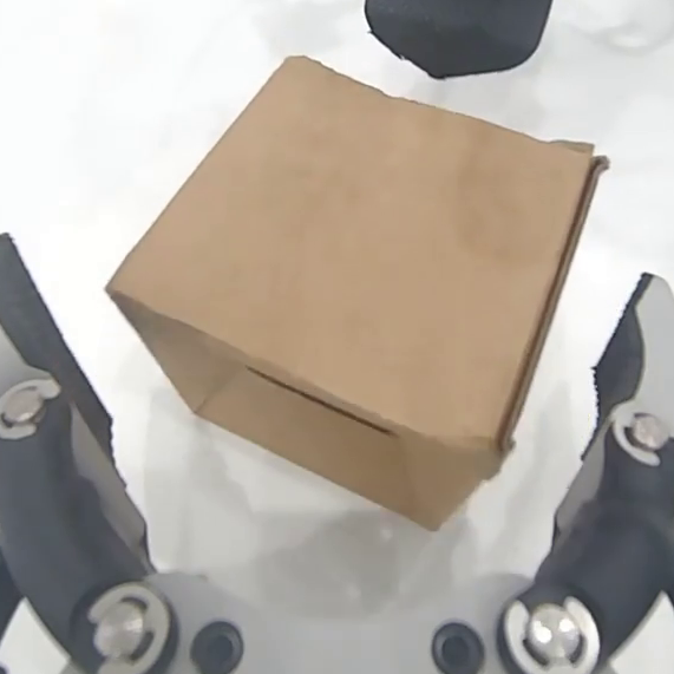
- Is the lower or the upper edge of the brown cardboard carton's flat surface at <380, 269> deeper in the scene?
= The upper edge
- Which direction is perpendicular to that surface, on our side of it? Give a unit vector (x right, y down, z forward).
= (0.02, -0.41, -0.91)
